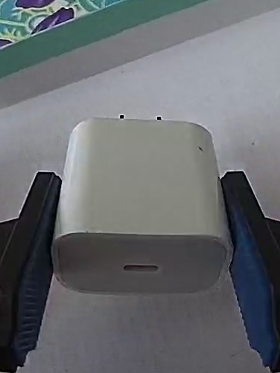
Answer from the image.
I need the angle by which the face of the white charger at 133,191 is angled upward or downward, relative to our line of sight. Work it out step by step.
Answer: Normal (right, down, forward): x=0.04, y=-0.60, z=-0.80
Result: 36° upward
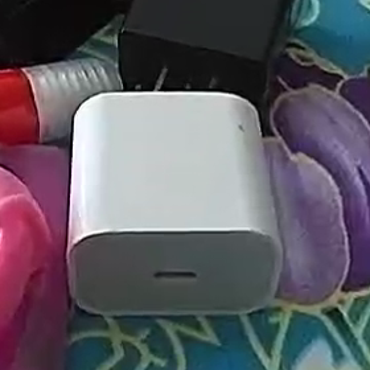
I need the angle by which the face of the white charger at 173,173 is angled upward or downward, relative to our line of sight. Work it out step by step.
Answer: Normal (right, down, forward): x=0.02, y=-0.69, z=-0.72
Result: 45° upward
